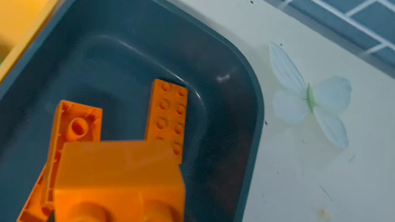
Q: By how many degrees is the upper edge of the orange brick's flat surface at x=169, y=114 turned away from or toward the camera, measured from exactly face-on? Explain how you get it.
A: Normal (right, down, forward): x=0.40, y=-0.27, z=-0.87
Result: away from the camera by 16 deg
